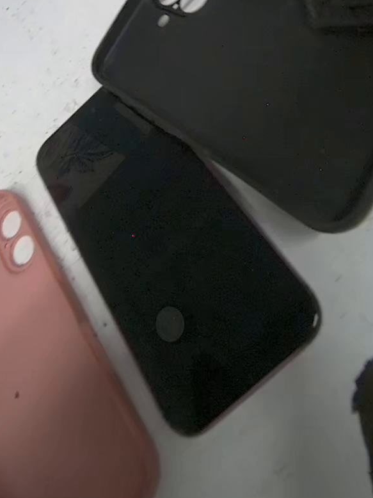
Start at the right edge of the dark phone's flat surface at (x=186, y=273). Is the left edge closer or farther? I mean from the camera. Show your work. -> Normal (right, down, forward): x=-0.34, y=-0.18, z=-0.92
Result: Farther
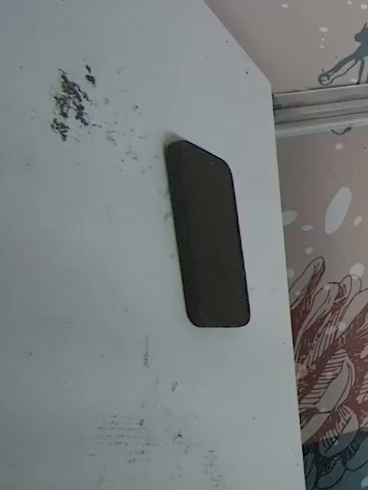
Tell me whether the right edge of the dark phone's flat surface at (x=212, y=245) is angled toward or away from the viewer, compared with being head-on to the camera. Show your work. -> Normal (right, down, forward): x=0.85, y=-0.19, z=-0.50
Result: Away from the viewer
